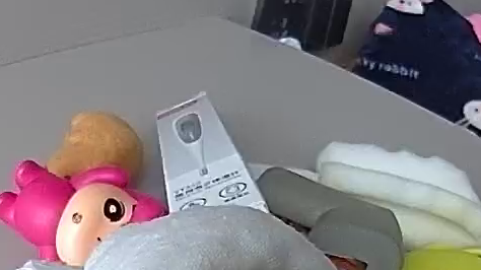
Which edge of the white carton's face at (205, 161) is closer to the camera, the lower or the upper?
the lower edge
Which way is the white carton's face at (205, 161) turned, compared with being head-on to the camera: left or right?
left
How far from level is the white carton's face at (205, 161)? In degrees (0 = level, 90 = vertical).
32 degrees
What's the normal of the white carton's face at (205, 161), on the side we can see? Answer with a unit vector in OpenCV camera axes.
x=-0.33, y=-0.89, z=-0.31
